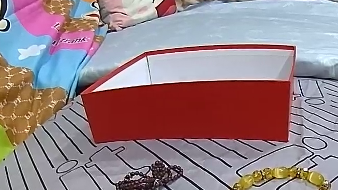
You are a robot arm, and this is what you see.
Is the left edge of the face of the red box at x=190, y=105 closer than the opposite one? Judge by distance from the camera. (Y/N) N
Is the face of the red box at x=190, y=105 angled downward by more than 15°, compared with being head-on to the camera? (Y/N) Y
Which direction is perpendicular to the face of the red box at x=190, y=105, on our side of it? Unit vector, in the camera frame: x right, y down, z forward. [-0.33, 0.39, -0.86]
